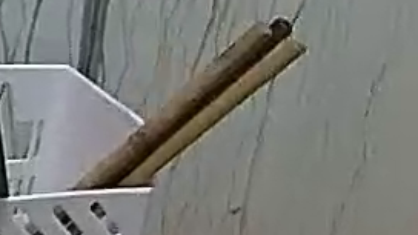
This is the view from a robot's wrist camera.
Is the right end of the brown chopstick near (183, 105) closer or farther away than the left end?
Closer
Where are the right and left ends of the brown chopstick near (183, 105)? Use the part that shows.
(283, 15) and (82, 193)
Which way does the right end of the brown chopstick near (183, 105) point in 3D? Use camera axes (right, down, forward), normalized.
x=0.73, y=-0.61, z=-0.32
